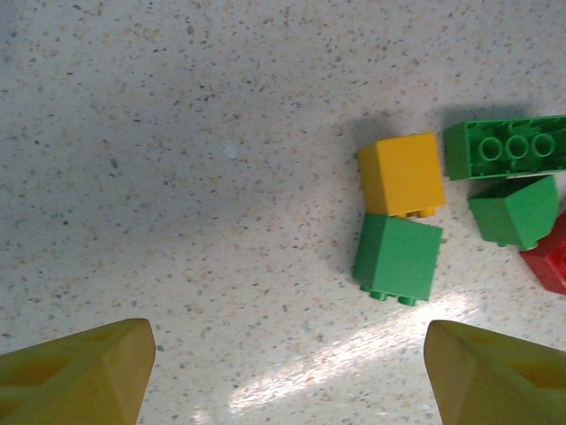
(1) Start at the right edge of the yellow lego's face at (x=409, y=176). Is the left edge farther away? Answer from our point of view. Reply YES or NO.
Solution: NO
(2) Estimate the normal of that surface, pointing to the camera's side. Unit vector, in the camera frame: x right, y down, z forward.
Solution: [0.10, 0.00, -1.00]
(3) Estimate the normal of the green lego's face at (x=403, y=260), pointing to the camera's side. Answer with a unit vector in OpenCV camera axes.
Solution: [0.07, 0.01, -1.00]
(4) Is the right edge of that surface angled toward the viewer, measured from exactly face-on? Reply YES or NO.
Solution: NO
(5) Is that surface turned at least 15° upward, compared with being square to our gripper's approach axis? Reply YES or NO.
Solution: YES
